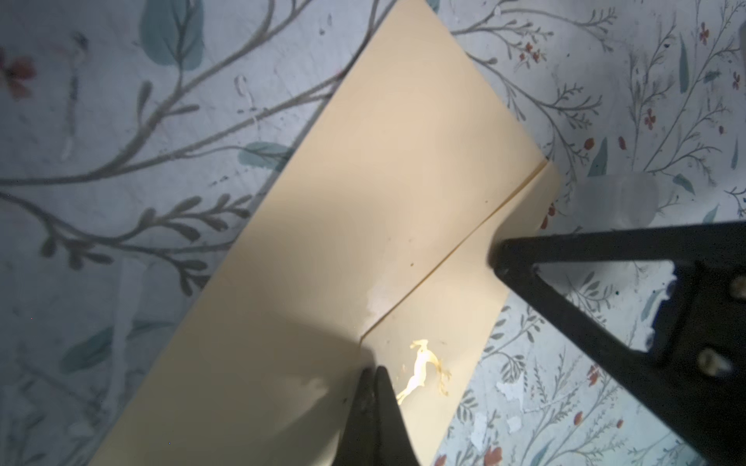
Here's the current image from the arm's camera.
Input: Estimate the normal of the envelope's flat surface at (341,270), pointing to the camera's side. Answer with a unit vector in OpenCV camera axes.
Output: x=0.37, y=0.07, z=-0.93
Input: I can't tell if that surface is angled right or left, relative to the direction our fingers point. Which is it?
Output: right
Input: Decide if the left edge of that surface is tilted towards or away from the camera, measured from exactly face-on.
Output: towards the camera
